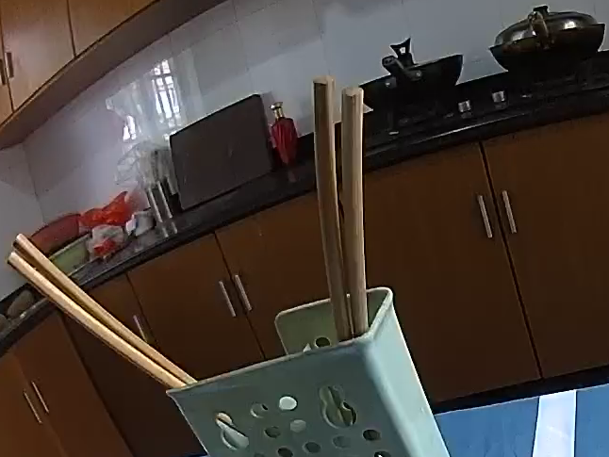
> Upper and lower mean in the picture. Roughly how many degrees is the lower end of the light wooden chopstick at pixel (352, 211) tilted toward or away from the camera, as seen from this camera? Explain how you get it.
Ends: lower (360, 335); upper (353, 87)
Axis, upper to lower (right, down, forward): [0.11, 0.80, 0.59]
Result: 37 degrees away
